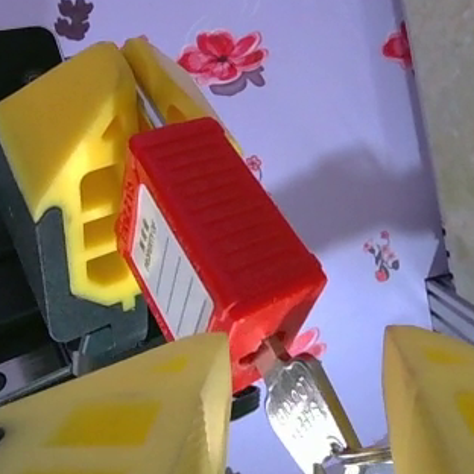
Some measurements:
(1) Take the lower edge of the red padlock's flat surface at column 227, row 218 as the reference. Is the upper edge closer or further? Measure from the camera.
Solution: Further.
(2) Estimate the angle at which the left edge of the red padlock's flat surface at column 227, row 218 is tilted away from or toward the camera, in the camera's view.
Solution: 6 degrees toward.
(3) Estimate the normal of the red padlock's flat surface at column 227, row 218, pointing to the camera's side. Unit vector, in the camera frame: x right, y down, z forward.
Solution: [0.10, -0.53, -0.84]
